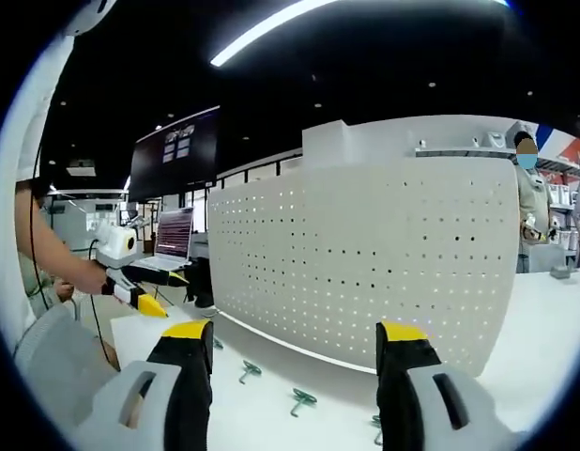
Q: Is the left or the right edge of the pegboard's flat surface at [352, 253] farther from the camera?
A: The left edge.
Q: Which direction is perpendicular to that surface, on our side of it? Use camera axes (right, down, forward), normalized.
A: (-0.60, 0.03, -0.80)
